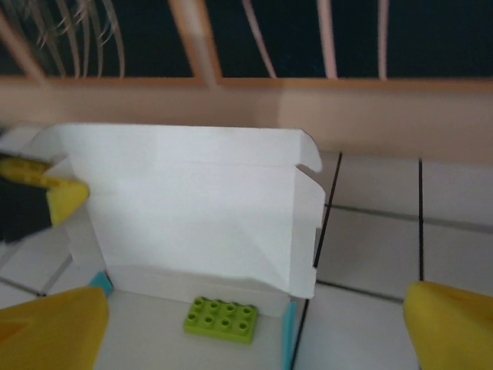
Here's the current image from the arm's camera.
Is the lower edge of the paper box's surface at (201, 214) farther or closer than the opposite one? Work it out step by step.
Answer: Normal (right, down, forward): [-0.21, 0.45, -0.87]
Result: Farther.
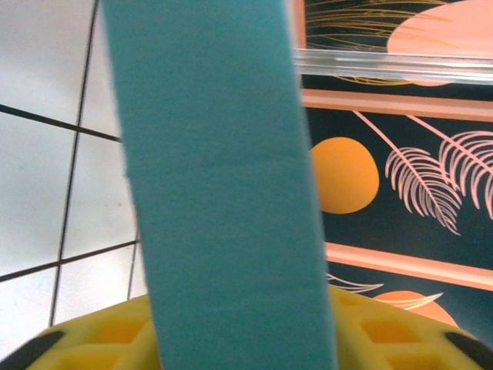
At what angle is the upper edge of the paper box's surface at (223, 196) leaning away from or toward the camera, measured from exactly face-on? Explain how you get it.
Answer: Normal (right, down, forward): [0.07, 0.06, -1.00]
Result: Toward by 5 degrees.
